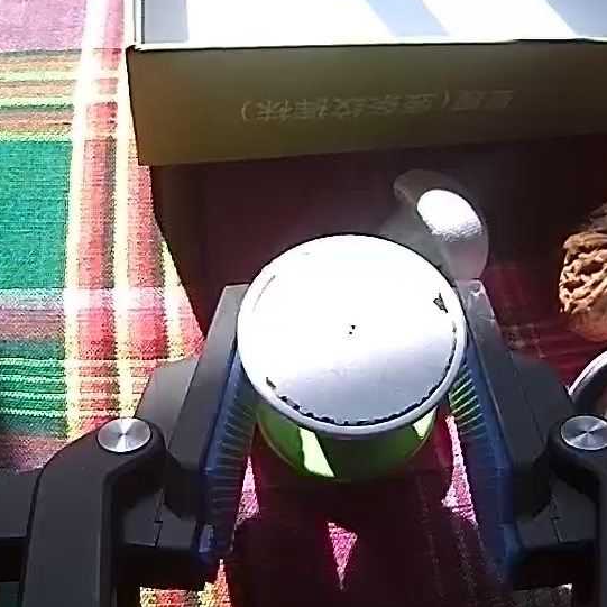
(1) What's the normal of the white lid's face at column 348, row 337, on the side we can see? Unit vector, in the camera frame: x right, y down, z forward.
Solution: x=-0.02, y=-0.46, z=-0.89
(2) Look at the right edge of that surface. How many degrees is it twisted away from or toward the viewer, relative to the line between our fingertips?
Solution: Away from the viewer by 1°
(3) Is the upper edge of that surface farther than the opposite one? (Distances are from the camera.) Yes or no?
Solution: Yes
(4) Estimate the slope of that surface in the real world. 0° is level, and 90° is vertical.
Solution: 9°
